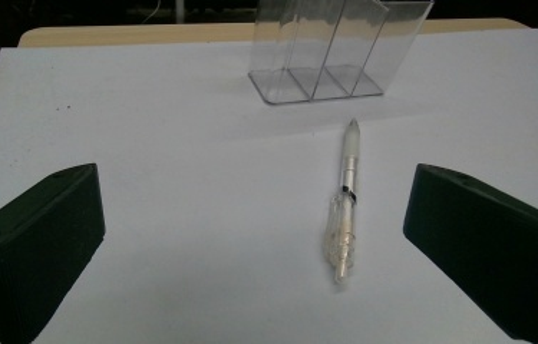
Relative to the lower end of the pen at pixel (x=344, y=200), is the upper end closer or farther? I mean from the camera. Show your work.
Ends: upper (x=354, y=119); lower (x=334, y=282)
Axis, lower to upper (right, down, forward): x=0.24, y=-0.70, z=0.67
Result: farther
